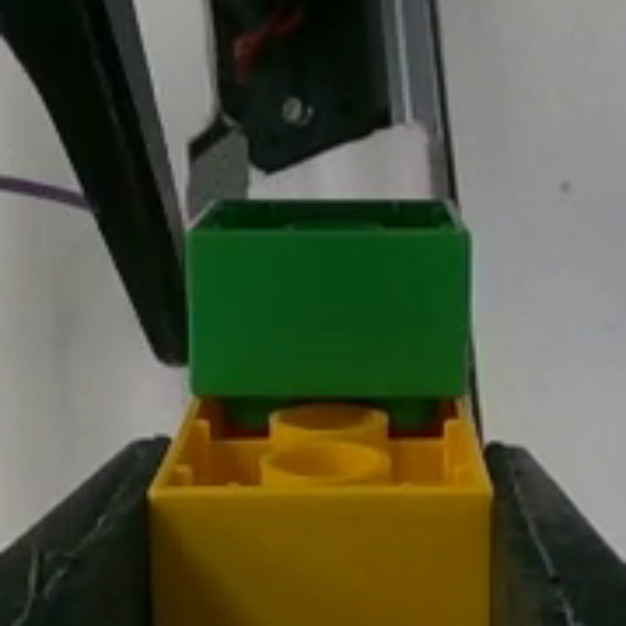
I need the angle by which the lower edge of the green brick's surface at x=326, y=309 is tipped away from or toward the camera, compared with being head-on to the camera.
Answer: 11 degrees away
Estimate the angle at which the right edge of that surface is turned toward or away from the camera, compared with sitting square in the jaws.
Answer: 2 degrees away
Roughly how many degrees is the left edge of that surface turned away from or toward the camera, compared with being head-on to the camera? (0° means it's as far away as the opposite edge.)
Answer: 1 degree away
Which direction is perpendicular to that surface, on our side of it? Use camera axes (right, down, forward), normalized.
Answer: (-0.02, 0.20, -0.98)
